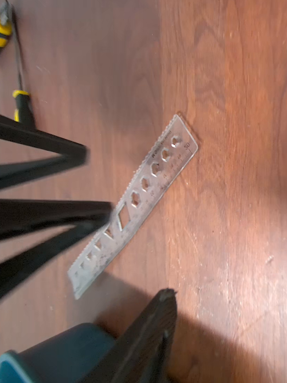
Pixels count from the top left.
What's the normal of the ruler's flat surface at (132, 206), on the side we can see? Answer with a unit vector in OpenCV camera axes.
(-0.80, 0.11, -0.59)

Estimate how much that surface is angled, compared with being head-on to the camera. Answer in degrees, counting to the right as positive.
-56

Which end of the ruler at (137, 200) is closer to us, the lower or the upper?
upper

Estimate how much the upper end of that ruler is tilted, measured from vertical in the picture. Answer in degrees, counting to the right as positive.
35

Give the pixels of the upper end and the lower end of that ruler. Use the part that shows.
(190, 125) and (70, 296)

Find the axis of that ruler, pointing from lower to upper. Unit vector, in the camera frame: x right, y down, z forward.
(0.42, -0.61, -0.67)

